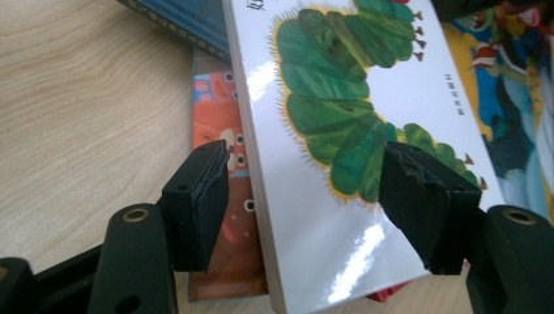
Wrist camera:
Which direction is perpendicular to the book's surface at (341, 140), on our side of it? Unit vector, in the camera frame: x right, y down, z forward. [0.31, -0.27, -0.91]
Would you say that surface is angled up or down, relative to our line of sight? Up
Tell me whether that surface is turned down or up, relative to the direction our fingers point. Up
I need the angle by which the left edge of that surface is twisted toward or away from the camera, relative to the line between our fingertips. Toward by 18 degrees
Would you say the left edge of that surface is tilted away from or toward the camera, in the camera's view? Toward
